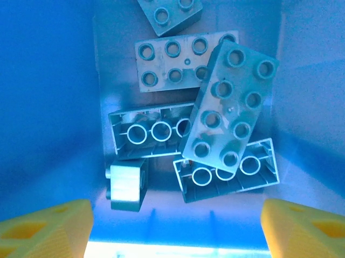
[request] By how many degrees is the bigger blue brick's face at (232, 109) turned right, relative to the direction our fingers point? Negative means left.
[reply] -2
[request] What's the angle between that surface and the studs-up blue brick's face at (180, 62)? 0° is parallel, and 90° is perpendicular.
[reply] 6 degrees
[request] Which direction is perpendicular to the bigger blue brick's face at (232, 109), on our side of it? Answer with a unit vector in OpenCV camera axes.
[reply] (-0.05, 0.15, -0.99)
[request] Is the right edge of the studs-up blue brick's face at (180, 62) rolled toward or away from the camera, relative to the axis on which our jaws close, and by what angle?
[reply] 5 degrees toward the camera
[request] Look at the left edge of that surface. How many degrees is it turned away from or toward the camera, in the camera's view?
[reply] 3 degrees away from the camera
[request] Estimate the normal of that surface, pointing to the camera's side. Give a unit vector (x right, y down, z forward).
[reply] (-0.10, 0.23, -0.97)
